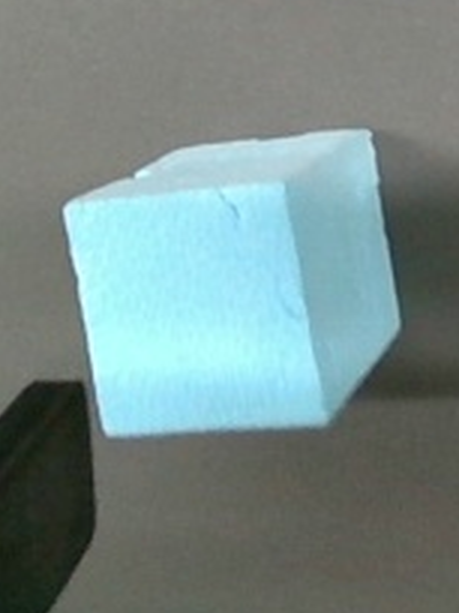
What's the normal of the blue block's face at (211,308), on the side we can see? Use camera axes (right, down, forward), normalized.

x=-0.39, y=0.31, z=-0.87

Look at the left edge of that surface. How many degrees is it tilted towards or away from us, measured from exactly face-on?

Away from us by 25°

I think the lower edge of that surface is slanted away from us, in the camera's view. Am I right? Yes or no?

Yes

